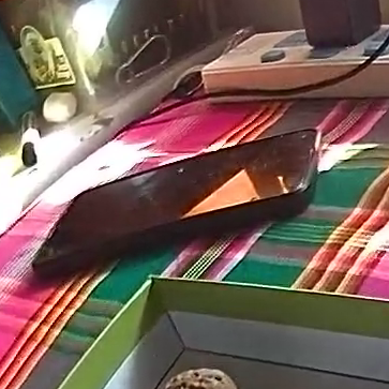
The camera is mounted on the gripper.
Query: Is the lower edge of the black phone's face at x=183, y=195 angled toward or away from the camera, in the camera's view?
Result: Toward the camera
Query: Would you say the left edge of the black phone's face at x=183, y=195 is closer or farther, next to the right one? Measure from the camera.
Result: Farther
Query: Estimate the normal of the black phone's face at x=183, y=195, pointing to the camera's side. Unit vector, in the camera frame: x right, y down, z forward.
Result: (-0.35, -0.84, -0.41)
